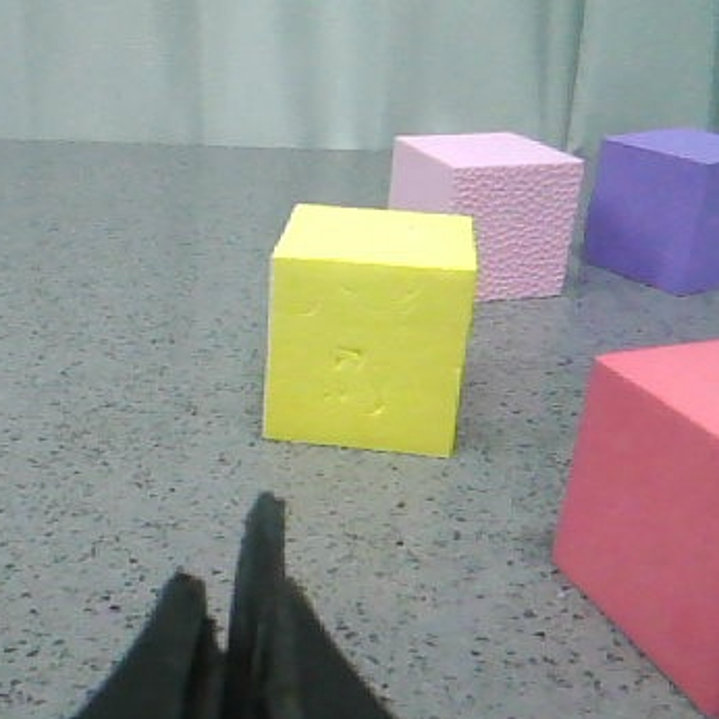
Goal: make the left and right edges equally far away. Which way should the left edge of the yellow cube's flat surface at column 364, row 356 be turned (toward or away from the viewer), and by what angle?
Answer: Turn it 4 degrees toward the viewer.
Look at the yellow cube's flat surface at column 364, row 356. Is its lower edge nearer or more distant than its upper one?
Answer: More distant.
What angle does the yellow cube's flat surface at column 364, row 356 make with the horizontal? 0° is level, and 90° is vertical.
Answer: 90 degrees.
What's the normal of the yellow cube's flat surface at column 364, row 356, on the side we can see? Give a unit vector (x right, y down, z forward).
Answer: (-0.08, 0.39, -0.92)
